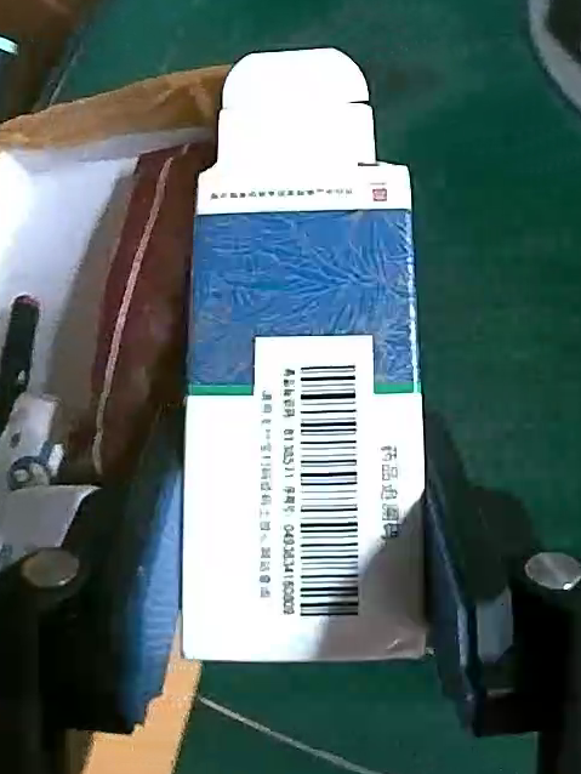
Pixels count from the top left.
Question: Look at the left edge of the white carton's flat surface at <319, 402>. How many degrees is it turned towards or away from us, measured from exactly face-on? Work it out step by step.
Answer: Normal (right, down, forward): x=-0.06, y=-0.19, z=-0.98
Result: Away from us by 1 degree

